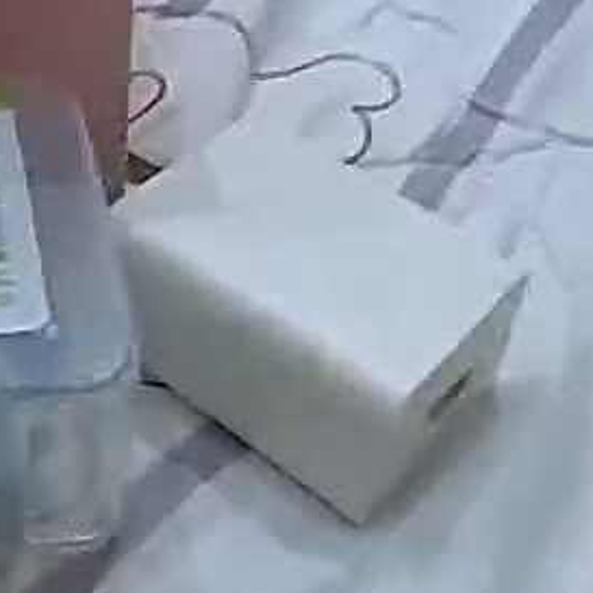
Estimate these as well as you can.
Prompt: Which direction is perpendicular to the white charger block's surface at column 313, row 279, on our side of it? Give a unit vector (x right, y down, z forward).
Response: (0.16, -0.74, -0.66)

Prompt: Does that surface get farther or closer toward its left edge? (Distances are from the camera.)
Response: closer

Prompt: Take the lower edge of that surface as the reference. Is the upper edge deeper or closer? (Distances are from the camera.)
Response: deeper

